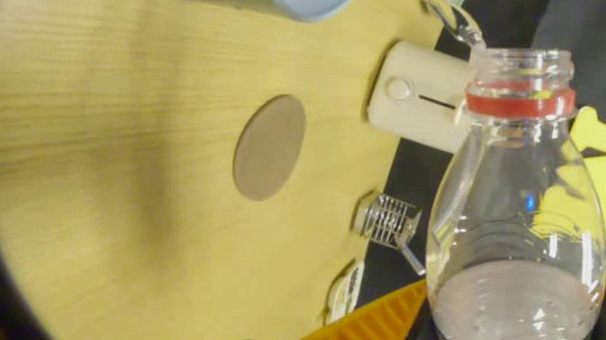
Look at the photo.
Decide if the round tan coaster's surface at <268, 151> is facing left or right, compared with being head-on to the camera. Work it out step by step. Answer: Normal (right, down, forward): [0.81, 0.35, -0.46]
Result: right
